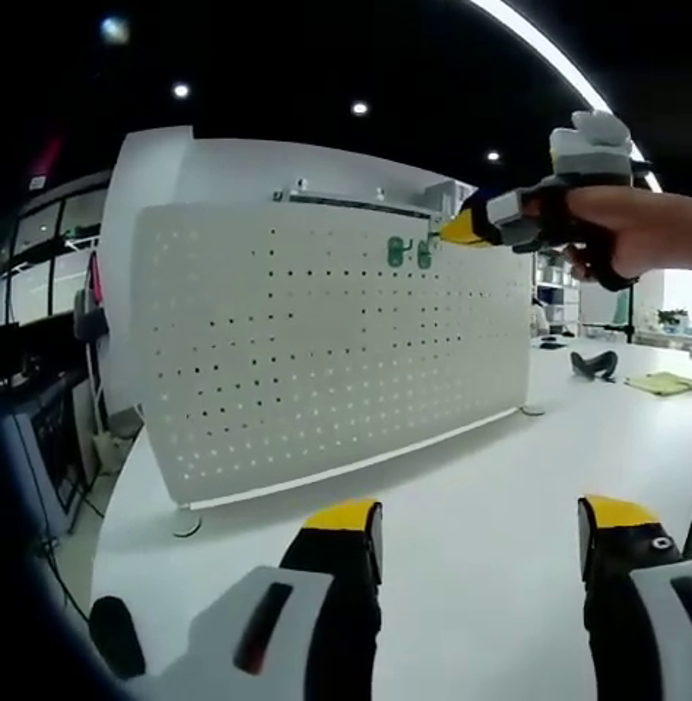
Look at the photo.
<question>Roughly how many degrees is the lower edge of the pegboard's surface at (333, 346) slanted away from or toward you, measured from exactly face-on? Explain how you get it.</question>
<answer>Normal (right, down, forward): [0.37, 0.13, -0.92]
Result: away from me by 7 degrees</answer>
